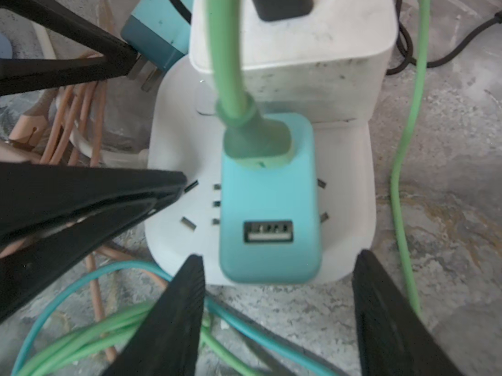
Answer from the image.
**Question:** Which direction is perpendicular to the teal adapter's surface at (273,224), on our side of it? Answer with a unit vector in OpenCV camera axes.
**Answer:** x=-0.21, y=-0.04, z=-0.98

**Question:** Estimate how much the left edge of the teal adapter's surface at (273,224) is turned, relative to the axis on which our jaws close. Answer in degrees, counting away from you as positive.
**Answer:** 9

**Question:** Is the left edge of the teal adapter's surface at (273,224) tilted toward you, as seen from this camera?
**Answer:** No.

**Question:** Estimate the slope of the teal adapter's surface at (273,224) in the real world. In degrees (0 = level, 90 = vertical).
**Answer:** 3 degrees.

